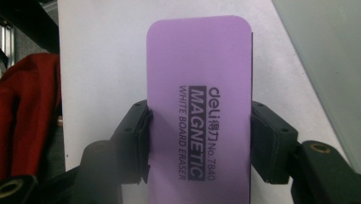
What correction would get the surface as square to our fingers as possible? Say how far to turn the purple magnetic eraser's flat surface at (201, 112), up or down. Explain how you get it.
Normal (right, down, forward): x=-0.16, y=0.02, z=-0.99
Fingers: x=-0.01, y=-0.31, z=0.95
Result: turn it down by 17°
